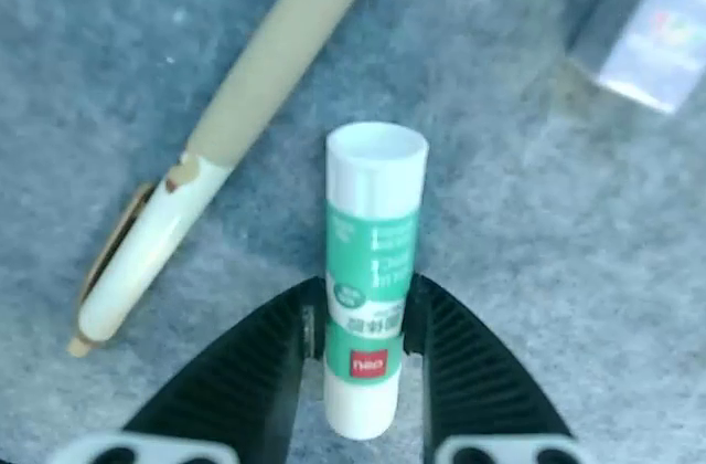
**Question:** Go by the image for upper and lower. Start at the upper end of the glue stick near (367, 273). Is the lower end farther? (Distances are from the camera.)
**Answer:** yes

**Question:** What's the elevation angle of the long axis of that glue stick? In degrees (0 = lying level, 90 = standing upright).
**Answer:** 1°

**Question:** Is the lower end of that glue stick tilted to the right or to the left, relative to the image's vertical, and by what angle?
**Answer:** 2° to the left

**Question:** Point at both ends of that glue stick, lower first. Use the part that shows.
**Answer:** (362, 439) and (372, 122)

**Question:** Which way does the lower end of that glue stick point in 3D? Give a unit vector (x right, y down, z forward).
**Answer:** (-0.01, 0.84, 0.54)

